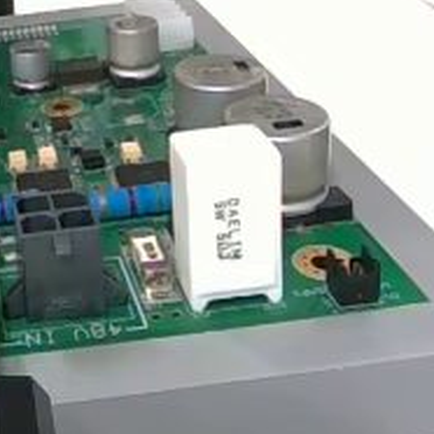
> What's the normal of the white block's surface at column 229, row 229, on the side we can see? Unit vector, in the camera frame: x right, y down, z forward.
[0.22, 0.43, -0.88]
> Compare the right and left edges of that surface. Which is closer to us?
The left edge
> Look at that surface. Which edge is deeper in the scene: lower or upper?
The lower edge
